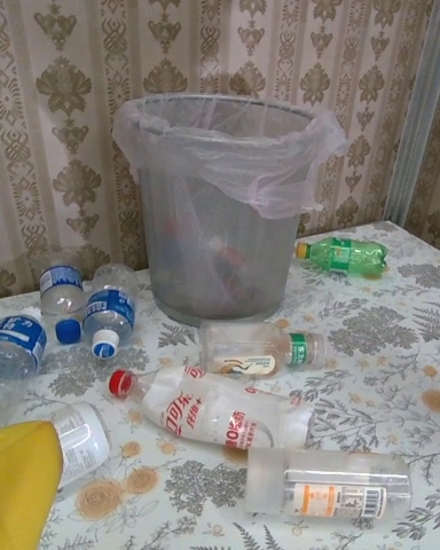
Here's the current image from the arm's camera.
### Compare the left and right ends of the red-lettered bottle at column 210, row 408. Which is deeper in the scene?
left

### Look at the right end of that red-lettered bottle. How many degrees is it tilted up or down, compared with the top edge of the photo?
down by 15 degrees

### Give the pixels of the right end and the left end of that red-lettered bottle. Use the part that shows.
column 309, row 434 and column 110, row 381

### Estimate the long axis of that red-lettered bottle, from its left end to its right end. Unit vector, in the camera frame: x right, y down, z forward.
x=0.92, y=0.17, z=-0.35

